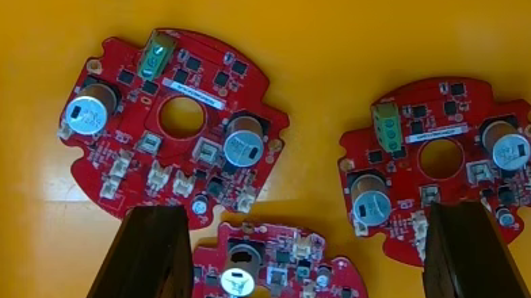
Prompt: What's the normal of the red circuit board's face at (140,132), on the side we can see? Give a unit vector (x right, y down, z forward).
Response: (-0.01, 0.45, -0.89)

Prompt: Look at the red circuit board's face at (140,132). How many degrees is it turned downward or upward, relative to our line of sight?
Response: 25° downward

